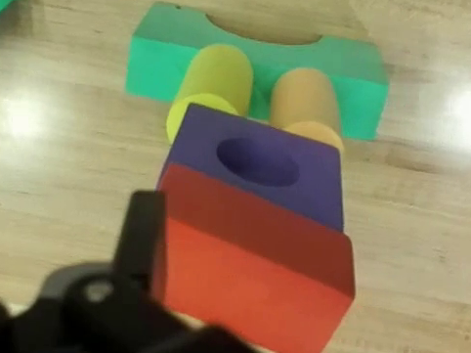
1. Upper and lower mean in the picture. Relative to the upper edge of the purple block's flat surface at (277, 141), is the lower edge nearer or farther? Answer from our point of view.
nearer
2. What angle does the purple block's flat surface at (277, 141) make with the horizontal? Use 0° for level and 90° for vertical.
89°
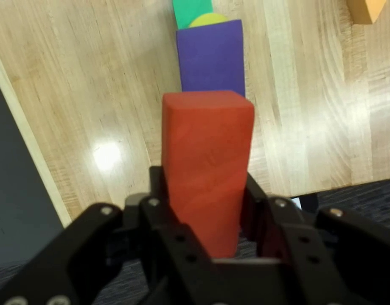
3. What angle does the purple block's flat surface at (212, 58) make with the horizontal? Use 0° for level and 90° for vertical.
1°
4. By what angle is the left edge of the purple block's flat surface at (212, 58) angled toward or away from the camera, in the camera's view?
5° toward the camera
